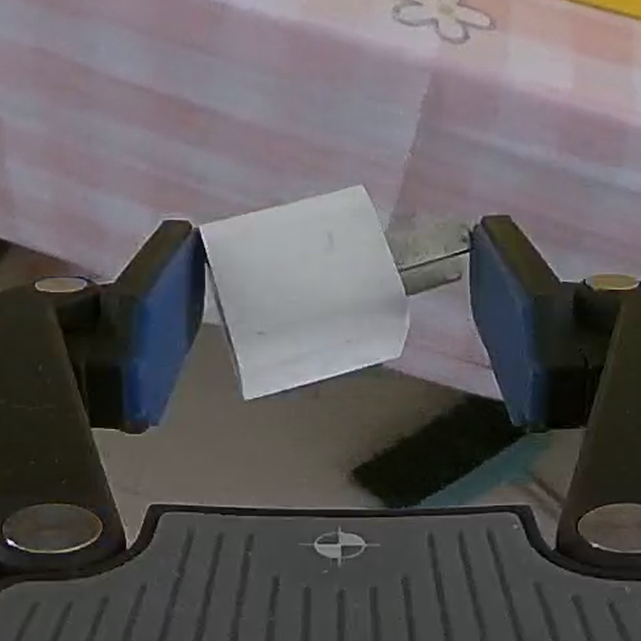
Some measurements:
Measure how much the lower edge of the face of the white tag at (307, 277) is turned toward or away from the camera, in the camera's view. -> 24° toward
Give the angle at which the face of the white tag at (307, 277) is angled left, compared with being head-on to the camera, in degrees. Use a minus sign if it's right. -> 1
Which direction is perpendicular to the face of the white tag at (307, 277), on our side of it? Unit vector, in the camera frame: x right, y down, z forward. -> [-0.01, -0.37, -0.93]
